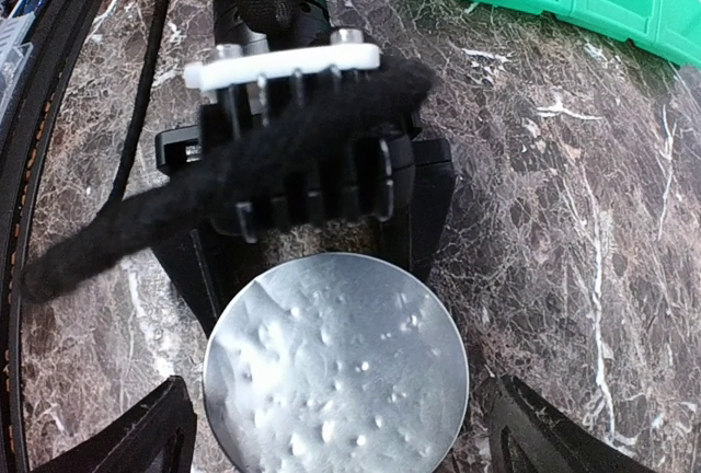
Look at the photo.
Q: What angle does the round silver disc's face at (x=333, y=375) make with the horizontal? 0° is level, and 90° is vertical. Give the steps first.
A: Normal (right, down, forward): (0.11, -0.37, -0.92)
Up: (0.11, -0.33, -0.94)
Result: 3°
